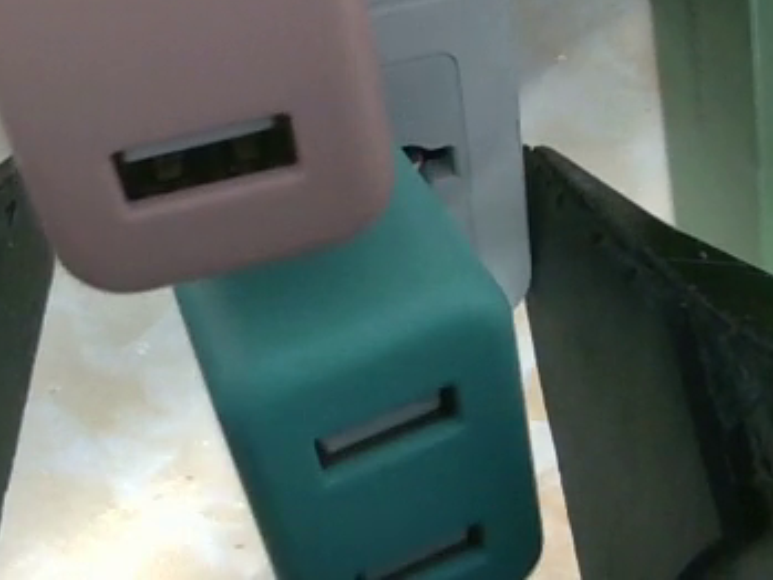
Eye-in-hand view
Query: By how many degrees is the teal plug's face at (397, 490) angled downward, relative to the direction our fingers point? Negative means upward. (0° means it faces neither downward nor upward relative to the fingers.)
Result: -28
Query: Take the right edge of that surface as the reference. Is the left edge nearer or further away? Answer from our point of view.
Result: nearer
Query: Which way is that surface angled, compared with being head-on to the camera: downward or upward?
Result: down
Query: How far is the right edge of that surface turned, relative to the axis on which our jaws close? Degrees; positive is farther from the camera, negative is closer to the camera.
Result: 13
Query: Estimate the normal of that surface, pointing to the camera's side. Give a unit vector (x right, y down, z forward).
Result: [0.31, 0.57, -0.76]
